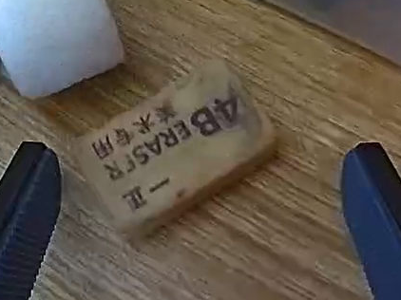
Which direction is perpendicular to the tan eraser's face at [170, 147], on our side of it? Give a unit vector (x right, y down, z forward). [-0.02, -0.30, -0.95]
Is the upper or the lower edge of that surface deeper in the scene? The upper edge
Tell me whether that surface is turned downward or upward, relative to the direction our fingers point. Upward
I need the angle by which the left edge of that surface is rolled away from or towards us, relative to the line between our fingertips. Away from us by 2°
